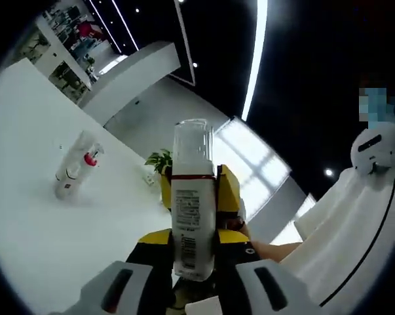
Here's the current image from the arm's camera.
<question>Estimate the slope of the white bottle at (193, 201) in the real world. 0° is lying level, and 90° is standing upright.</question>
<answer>42 deg</answer>
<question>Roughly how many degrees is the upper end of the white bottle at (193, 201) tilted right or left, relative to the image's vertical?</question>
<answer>0 deg</answer>
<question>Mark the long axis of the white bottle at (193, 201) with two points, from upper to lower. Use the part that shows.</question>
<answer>(194, 119) and (193, 281)</answer>
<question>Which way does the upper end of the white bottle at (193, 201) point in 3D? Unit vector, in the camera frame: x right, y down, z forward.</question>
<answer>[0.00, -0.98, 0.20]</answer>
